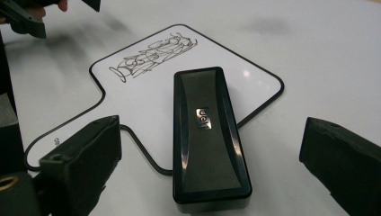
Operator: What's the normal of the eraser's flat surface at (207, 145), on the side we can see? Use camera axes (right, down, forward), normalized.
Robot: [-0.12, -0.64, -0.76]
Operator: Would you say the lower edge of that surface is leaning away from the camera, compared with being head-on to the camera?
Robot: no
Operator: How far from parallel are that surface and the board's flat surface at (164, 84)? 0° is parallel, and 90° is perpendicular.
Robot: 1°
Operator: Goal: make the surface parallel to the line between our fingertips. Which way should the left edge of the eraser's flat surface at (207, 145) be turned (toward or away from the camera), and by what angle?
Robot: turn it toward the camera by 8°
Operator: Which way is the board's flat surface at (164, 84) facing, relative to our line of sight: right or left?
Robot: left
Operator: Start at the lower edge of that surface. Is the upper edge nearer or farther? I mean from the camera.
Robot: farther
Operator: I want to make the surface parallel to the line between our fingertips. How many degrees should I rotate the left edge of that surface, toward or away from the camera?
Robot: turn it toward the camera by 7°
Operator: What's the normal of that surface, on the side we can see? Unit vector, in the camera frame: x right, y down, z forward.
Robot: [-0.12, -0.63, -0.77]
